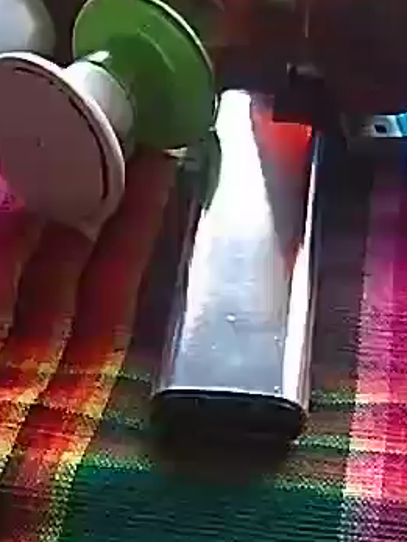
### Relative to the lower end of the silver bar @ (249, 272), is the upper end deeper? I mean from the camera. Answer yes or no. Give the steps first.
Ends: upper (272, 95); lower (225, 448)
Axis, lower to upper (right, down, forward): (0.13, -0.69, 0.71)
Result: yes

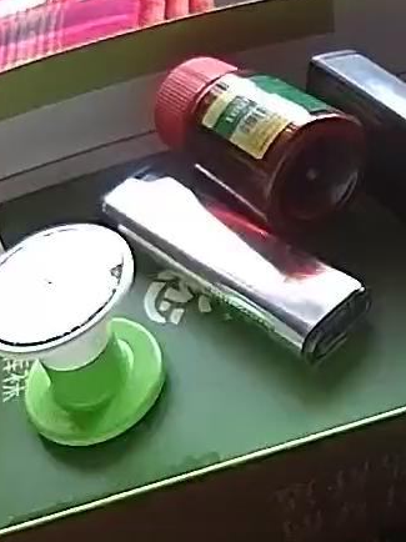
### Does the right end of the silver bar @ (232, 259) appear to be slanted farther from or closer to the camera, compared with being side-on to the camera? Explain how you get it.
Ends: right (350, 337); left (115, 179)
Axis, left to right (right, down, forward): (0.63, 0.44, -0.64)
Result: closer

